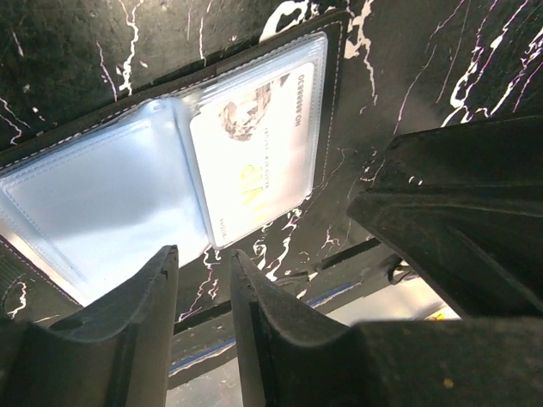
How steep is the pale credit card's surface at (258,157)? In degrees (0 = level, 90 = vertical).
1 deg
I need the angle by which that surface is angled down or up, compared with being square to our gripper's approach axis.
0 deg
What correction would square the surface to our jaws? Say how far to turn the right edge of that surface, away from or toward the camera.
turn it 27 deg toward the camera
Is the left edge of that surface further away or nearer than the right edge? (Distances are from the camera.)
nearer
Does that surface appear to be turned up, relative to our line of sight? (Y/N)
N
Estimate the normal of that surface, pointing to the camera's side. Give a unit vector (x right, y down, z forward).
x=0.54, y=0.68, z=-0.50
